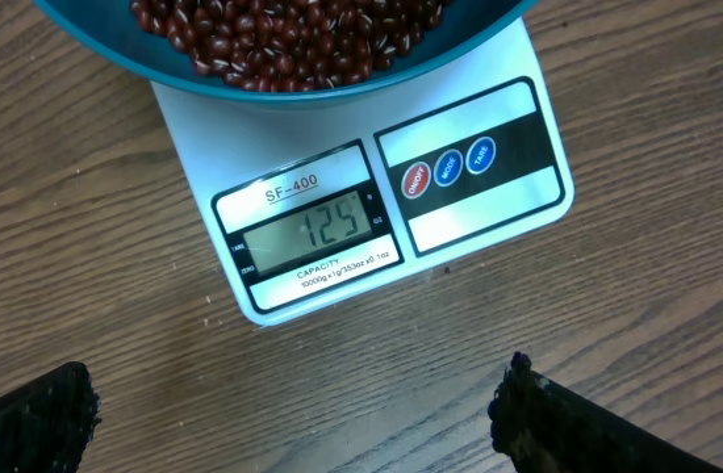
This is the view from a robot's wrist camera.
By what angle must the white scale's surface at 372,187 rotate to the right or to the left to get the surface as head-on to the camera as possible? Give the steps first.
Normal (right, down, forward): x=0.13, y=0.12, z=-0.98
Result: Turn it left by 9 degrees
